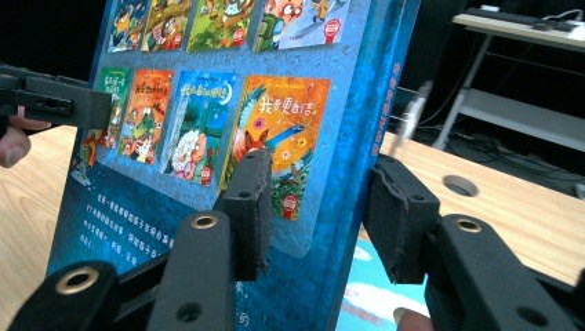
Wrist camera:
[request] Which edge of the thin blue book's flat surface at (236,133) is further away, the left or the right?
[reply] left
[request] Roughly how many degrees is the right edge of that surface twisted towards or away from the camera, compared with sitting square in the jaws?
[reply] 32 degrees towards
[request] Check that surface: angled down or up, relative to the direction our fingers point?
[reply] up
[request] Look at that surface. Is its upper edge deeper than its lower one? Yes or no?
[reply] yes
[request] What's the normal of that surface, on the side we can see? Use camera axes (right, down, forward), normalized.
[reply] (-0.52, -0.12, -0.85)
